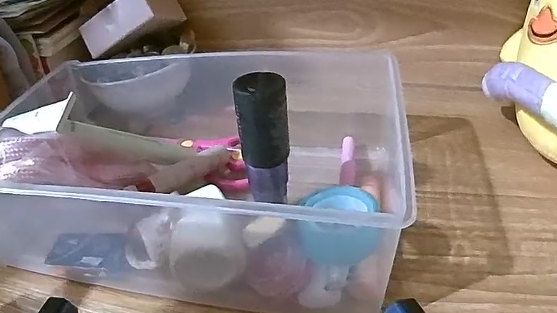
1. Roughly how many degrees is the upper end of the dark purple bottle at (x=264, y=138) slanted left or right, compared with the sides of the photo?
6° left
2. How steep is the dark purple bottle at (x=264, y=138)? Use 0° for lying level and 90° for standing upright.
89°
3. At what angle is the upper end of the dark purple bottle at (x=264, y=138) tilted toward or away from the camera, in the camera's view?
33° toward the camera
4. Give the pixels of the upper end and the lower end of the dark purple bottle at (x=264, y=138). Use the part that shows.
(x=257, y=71) and (x=270, y=205)
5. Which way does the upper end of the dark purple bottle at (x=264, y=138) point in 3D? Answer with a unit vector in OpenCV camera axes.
[-0.06, -0.82, -0.57]
